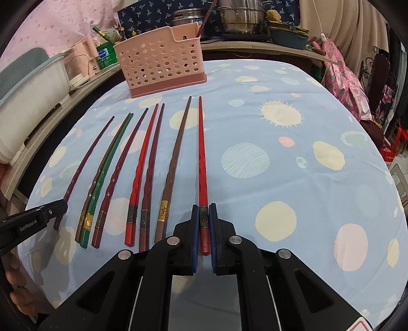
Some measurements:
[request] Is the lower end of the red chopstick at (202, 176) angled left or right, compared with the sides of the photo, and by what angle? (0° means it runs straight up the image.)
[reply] Right by 2°
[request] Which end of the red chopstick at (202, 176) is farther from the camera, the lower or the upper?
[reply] Upper
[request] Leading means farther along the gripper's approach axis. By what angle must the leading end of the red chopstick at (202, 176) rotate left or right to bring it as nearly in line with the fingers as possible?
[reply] Turn it right by 3°
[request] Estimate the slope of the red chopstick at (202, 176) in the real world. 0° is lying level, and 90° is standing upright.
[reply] 1°
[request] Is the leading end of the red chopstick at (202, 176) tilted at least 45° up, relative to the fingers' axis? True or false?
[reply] False
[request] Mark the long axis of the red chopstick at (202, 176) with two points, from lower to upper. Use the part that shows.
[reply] (205, 255) and (200, 96)
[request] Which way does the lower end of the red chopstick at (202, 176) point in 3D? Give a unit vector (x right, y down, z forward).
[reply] x=0.03, y=0.75, z=-0.66
